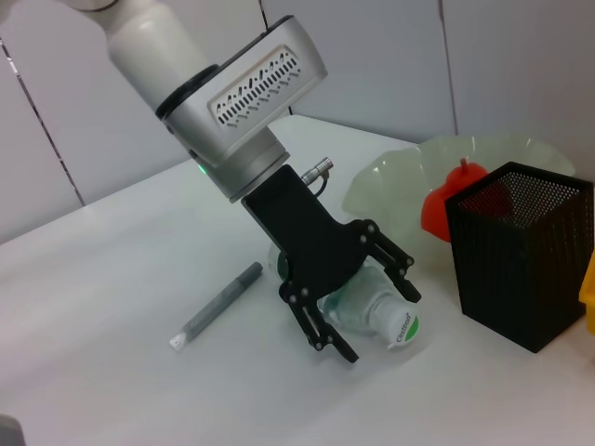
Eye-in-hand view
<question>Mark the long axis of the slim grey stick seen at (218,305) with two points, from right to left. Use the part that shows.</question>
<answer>(260,265) and (172,347)</answer>
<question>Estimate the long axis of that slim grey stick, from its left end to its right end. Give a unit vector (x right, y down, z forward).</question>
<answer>x=0.59, y=-0.54, z=0.61</answer>
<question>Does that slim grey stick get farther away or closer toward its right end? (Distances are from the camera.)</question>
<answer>farther away</answer>
